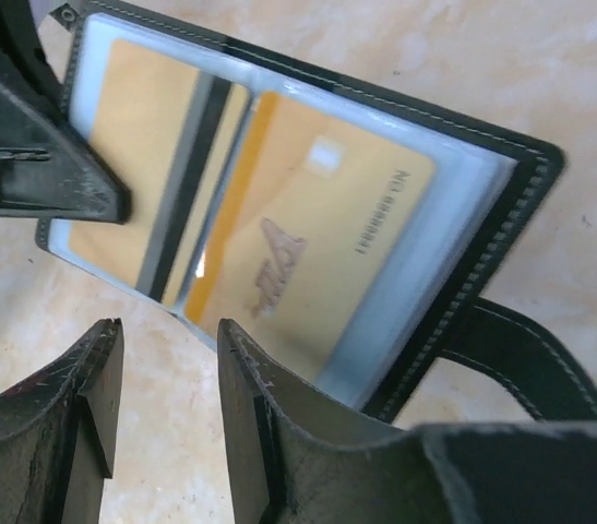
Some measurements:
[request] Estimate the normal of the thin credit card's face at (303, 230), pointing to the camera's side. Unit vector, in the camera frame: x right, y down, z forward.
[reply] x=-0.40, y=0.15, z=-0.90
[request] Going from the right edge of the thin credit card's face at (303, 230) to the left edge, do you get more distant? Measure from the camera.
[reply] Yep.
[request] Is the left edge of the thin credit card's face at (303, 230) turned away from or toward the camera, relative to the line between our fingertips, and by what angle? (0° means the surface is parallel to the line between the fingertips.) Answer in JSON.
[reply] {"direction": "away", "degrees": 38}
